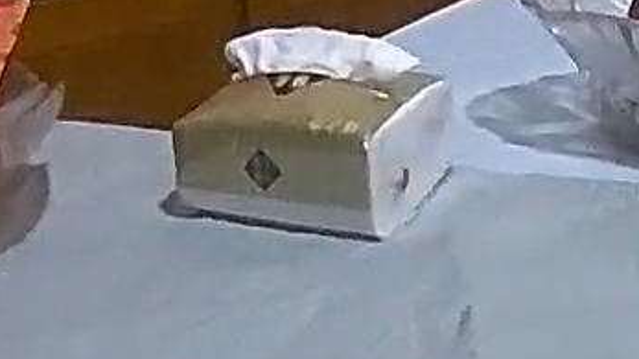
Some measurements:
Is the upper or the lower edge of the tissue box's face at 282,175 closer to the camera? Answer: Upper
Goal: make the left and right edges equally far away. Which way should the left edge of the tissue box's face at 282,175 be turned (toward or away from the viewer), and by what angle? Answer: Turn it toward the viewer by 35 deg
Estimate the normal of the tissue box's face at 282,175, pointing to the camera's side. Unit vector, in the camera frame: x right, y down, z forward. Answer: (-0.53, 0.24, -0.81)
